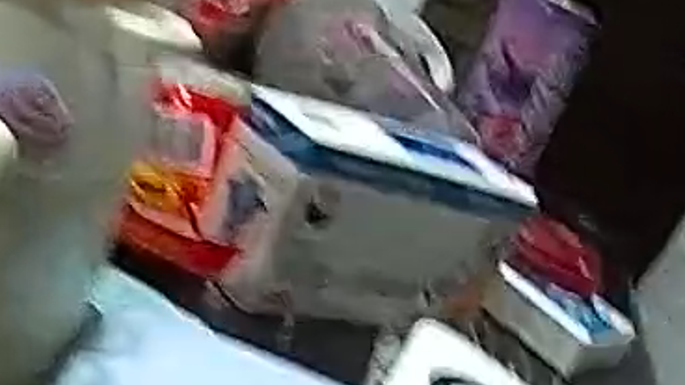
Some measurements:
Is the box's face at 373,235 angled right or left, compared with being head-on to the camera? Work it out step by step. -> Normal (right, down, forward): x=0.53, y=0.46, z=-0.71
Result: Right
